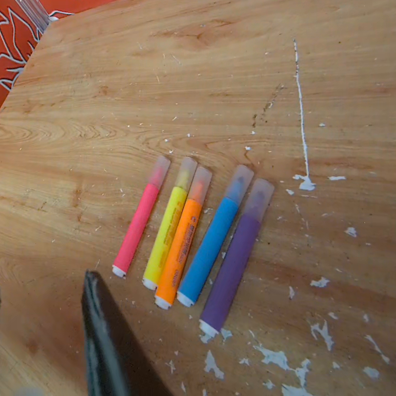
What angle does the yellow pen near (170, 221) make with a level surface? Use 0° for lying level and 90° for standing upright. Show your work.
Ends: lower (148, 288); upper (190, 158)
Axis, upper to lower (right, down, forward): x=-0.30, y=0.88, z=-0.37
Up: x=-0.28, y=-0.43, z=-0.86
Result: 1 deg.
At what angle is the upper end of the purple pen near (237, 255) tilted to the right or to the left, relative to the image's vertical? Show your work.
Ends: upper (266, 180); lower (207, 335)
Result: To the right by 21 deg.
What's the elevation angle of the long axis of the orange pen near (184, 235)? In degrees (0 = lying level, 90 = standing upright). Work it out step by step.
Ends: upper (205, 167); lower (162, 308)
Axis, lower to upper (right, down, forward): x=0.31, y=-0.88, z=0.36
Up: x=-0.28, y=-0.43, z=-0.86
Result: 1 deg.
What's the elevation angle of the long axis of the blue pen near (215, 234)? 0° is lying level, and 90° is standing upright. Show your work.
Ends: upper (247, 166); lower (183, 304)
Axis, lower to upper (right, down, forward): x=0.44, y=-0.84, z=0.30
Up: x=-0.28, y=-0.43, z=-0.86
Result: 1 deg.
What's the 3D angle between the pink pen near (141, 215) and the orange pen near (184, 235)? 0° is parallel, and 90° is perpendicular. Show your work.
Ends: lower (117, 275); upper (165, 157)
Axis, upper to lower (right, down, forward): x=-0.34, y=0.88, z=-0.33
Other ends: upper (205, 167); lower (162, 308)
Other axis, lower to upper: x=0.31, y=-0.88, z=0.36
Result: 2 deg.
